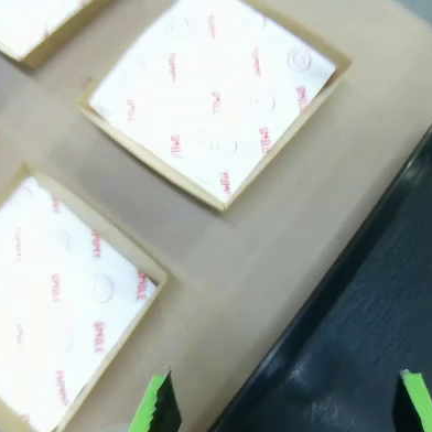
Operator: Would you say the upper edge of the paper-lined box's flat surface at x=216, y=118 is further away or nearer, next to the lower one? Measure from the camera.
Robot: Further away.
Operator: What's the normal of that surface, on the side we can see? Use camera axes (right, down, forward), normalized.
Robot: (-0.03, -0.25, -0.97)
